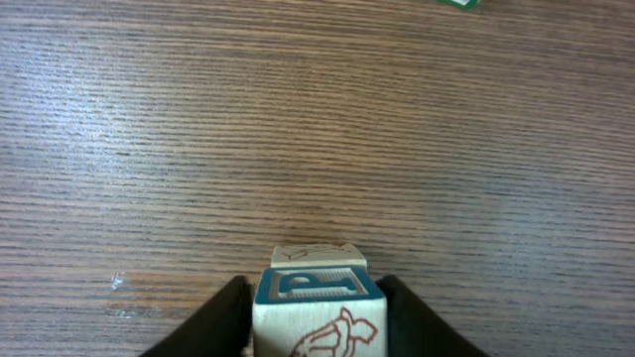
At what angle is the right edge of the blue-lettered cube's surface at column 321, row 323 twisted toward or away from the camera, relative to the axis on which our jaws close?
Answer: away by 5°
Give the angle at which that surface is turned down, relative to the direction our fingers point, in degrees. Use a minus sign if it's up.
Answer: -28
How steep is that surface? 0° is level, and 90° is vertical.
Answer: 2°
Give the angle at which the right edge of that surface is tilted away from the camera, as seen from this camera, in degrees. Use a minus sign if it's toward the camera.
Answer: 6
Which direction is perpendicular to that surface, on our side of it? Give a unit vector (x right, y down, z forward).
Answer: (0.08, -0.04, -1.00)
